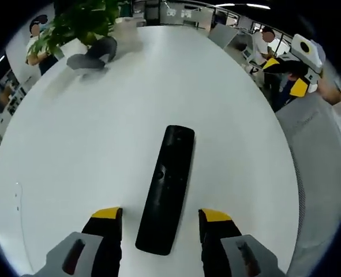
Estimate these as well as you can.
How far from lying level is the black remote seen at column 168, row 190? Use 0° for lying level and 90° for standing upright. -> 1 deg
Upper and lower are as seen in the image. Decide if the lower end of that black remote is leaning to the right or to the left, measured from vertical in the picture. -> Left
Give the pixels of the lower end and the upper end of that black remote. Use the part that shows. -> column 154, row 253 and column 179, row 126
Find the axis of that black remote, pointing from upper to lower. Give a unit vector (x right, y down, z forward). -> (-0.16, 0.86, -0.49)
